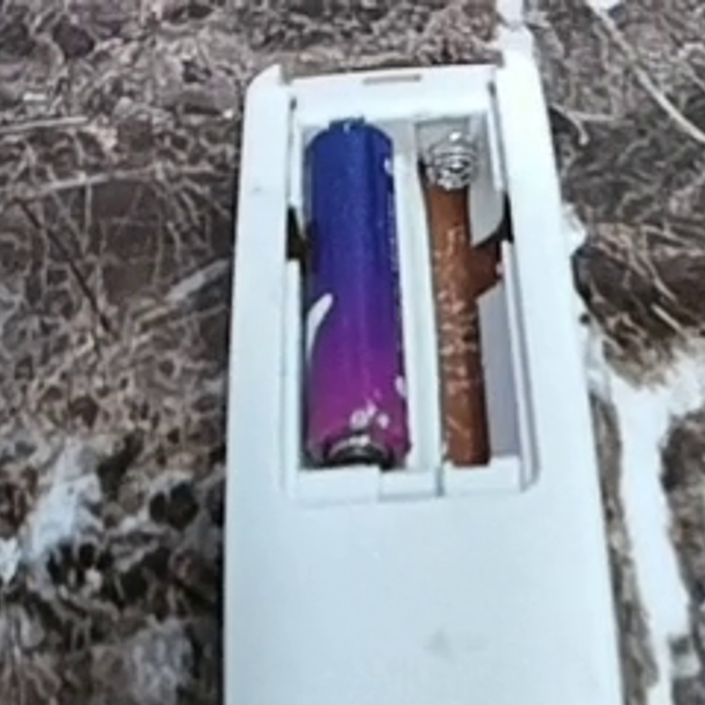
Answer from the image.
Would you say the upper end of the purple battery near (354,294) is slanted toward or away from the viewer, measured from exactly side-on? Away.
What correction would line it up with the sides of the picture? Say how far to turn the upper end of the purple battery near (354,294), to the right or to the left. Turn it right by 2 degrees.
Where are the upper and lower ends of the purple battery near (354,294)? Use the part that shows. (349,121) and (360,467)
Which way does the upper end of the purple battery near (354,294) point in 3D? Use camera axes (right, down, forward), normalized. x=-0.03, y=-0.83, z=0.56
